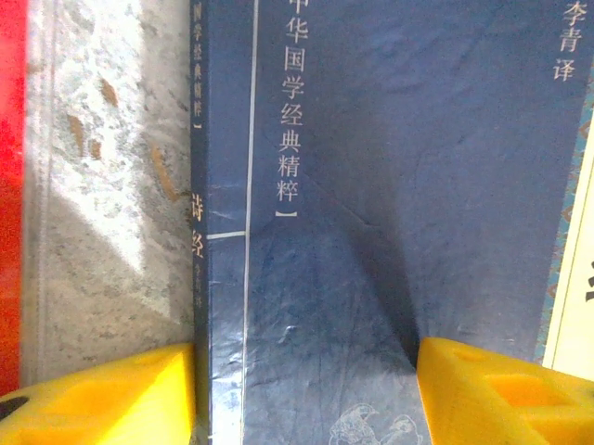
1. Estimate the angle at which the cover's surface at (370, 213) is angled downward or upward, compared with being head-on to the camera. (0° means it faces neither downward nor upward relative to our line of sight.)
13 degrees down
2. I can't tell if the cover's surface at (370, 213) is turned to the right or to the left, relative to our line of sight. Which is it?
right
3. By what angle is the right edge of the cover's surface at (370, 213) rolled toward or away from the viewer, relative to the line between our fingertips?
16 degrees away
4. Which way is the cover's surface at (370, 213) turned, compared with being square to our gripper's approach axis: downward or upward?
up
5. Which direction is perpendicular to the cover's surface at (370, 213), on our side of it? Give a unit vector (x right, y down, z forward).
(0.25, 0.22, -0.94)
